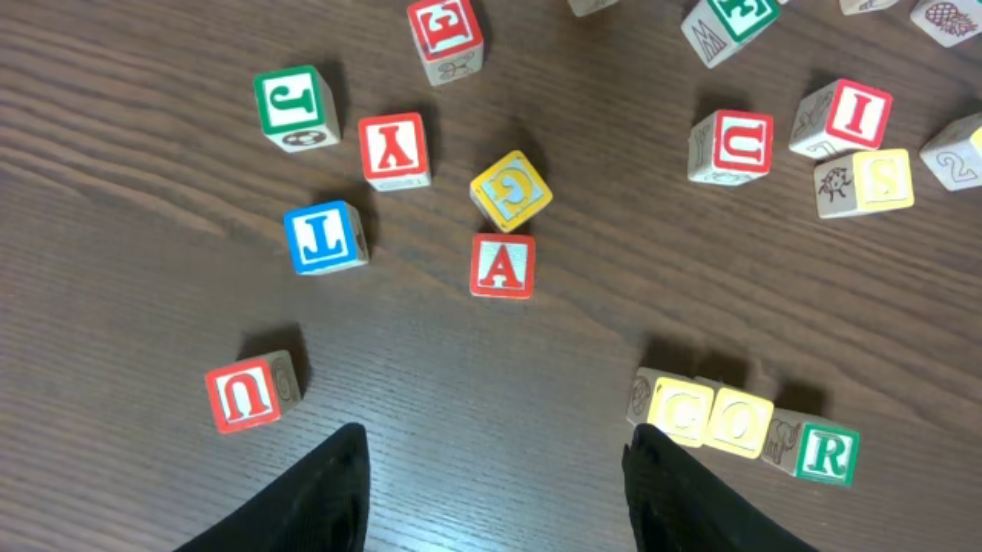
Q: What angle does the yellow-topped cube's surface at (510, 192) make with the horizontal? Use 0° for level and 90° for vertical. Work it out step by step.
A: Normal (right, down, forward): (0.04, -0.01, -1.00)
Up: (0.04, -0.02, -1.00)
Result: 0 degrees
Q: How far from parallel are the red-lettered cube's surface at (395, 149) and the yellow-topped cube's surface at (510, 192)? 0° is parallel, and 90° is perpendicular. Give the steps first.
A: Normal (right, down, forward): (0.03, 0.00, -1.00)
Other normal: (0.04, -0.01, -1.00)
Result: 1 degree
